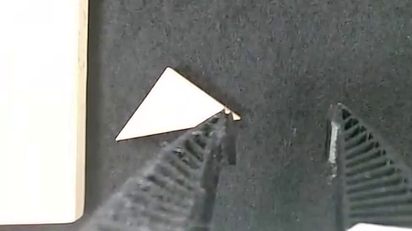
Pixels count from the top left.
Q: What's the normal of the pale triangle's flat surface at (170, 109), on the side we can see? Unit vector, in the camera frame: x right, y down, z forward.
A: (-0.08, 0.07, -0.99)
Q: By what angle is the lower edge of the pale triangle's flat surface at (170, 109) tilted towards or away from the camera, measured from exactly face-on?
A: away by 3°
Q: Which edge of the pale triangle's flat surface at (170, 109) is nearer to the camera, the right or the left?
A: right
